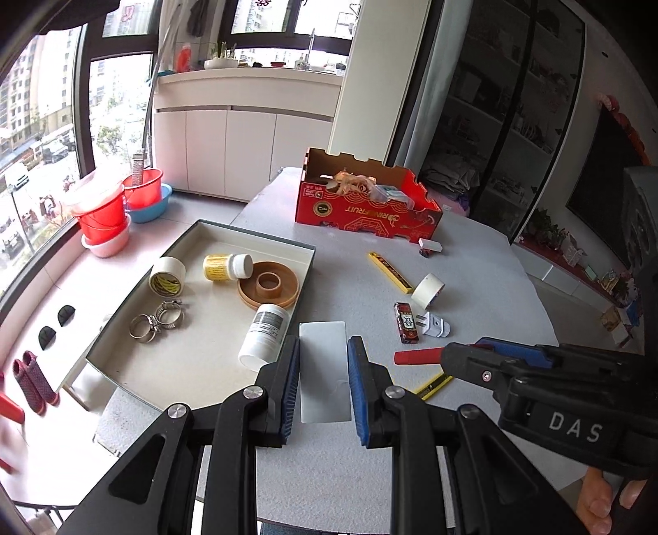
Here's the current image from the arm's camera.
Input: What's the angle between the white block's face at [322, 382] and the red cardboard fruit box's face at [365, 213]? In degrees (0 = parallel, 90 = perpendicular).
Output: 63 degrees
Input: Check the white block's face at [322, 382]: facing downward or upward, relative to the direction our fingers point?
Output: up
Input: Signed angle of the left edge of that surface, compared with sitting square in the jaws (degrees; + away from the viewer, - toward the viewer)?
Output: 4
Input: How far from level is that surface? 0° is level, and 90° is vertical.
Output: 32 degrees
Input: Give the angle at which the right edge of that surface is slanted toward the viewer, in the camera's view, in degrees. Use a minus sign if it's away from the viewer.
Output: 3
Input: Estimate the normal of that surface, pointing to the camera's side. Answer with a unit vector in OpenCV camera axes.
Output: x=-0.03, y=-0.33, z=-0.94
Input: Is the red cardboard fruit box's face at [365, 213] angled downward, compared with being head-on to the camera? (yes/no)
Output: yes
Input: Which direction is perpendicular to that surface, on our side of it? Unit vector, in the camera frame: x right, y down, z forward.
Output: x=0.02, y=0.69, z=-0.72
